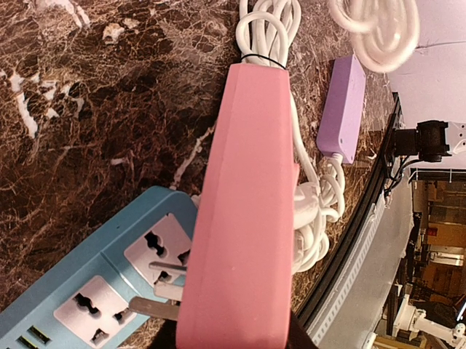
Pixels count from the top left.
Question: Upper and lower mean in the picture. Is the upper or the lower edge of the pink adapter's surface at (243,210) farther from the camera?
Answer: upper

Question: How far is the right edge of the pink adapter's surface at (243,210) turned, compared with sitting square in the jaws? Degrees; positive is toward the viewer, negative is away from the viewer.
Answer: 1

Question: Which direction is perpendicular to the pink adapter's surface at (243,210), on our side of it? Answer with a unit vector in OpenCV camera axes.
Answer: x=-0.01, y=-0.54, z=-0.84

